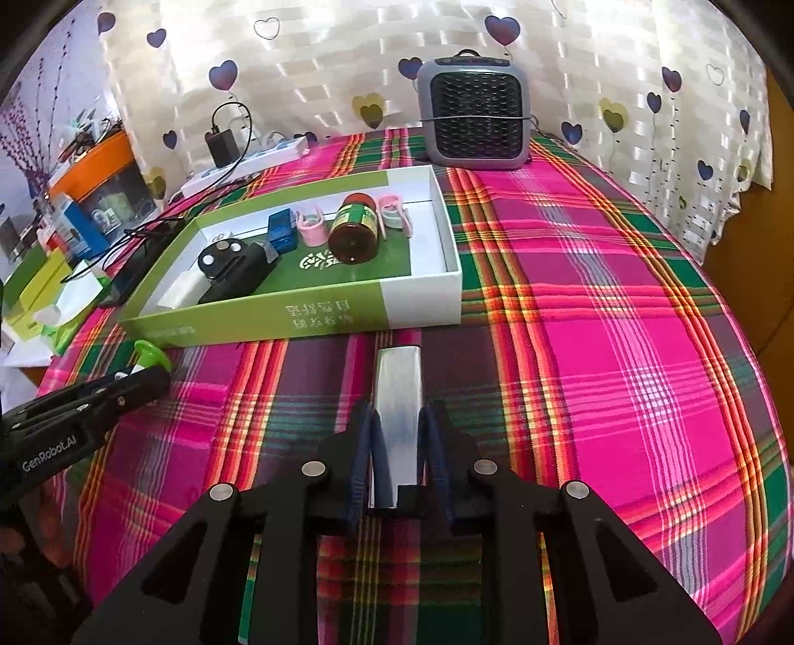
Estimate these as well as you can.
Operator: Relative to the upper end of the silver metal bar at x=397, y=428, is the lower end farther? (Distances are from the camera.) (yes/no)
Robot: No
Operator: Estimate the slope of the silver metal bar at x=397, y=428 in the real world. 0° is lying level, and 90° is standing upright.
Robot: 3°
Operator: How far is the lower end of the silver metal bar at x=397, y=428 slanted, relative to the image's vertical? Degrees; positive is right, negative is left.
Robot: -3
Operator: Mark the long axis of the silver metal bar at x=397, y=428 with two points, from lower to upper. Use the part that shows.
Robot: x=391, y=509 and x=401, y=345
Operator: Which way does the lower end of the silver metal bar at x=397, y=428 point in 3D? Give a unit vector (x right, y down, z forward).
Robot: x=-0.05, y=0.72, z=-0.69
